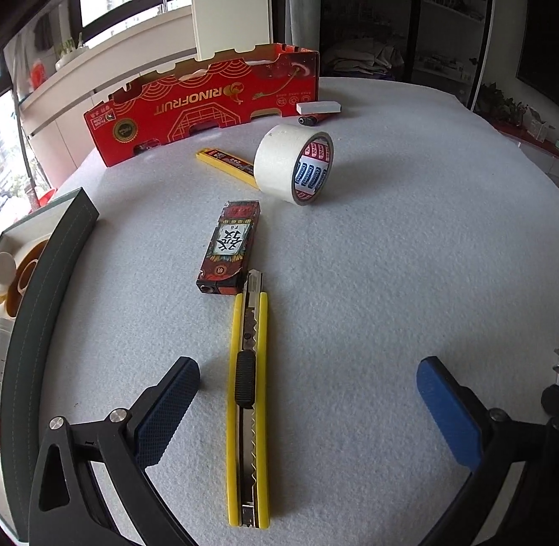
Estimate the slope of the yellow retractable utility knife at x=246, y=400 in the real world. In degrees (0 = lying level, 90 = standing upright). 0 degrees.
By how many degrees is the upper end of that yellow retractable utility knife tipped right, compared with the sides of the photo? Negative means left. 1
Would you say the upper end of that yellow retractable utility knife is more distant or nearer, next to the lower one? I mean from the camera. More distant.
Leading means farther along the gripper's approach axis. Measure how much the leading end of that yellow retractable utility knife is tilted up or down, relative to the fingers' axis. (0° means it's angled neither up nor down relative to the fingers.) 42 degrees up.
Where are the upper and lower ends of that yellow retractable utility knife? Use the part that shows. x=254, y=269 and x=250, y=528
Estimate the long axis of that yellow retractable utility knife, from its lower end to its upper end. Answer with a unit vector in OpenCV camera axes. [0.02, -0.82, 0.58]
